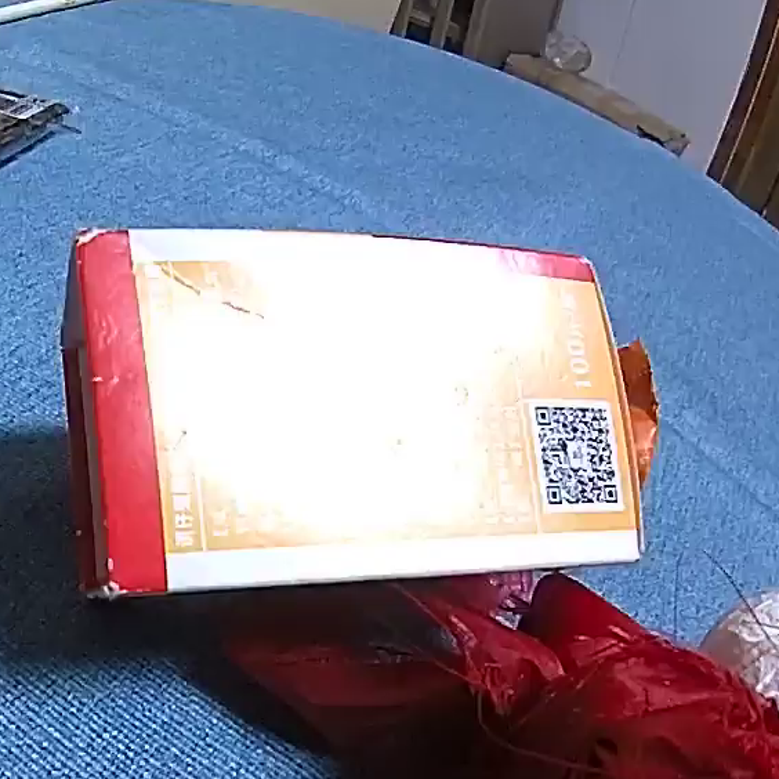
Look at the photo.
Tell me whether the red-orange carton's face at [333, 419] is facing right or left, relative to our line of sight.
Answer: right
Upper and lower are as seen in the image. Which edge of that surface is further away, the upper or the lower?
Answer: the upper edge
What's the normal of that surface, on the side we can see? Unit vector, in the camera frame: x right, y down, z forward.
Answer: (0.43, -0.23, -0.87)
